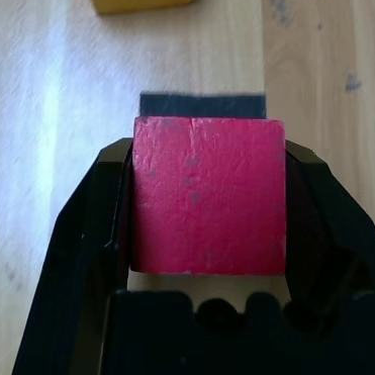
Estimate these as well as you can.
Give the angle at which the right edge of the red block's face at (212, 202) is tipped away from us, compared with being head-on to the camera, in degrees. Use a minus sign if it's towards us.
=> 7
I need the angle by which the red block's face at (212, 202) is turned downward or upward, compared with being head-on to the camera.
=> 3 degrees down
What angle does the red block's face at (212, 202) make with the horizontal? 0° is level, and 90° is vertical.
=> 7 degrees
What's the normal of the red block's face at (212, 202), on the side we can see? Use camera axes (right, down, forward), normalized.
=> x=0.07, y=0.02, z=-1.00
